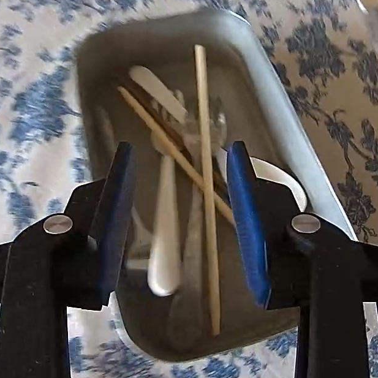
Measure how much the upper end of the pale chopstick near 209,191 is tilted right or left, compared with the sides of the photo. left by 3°
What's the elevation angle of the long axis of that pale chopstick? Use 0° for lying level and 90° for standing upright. 5°
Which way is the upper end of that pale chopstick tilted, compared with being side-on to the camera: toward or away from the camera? away
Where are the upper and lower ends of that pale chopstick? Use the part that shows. 199,44 and 216,335
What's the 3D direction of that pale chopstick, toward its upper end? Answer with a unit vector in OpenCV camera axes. [-0.04, -0.96, 0.28]
